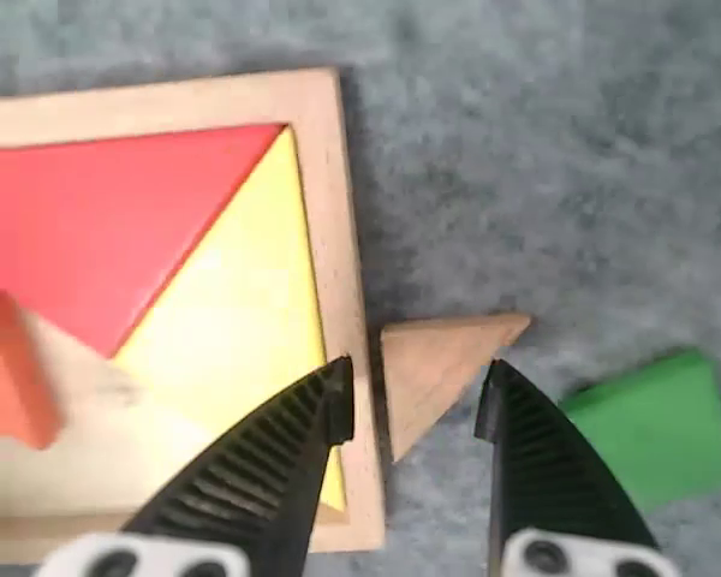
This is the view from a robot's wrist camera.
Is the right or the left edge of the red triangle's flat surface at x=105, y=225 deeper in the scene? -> Left.
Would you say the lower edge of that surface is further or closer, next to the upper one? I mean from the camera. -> Further.
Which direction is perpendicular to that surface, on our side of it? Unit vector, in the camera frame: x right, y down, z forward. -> (-0.12, 0.32, -0.94)
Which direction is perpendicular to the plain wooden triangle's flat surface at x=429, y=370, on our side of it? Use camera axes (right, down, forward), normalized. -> (-0.12, 0.30, -0.95)
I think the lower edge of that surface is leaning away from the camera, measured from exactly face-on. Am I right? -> Yes.
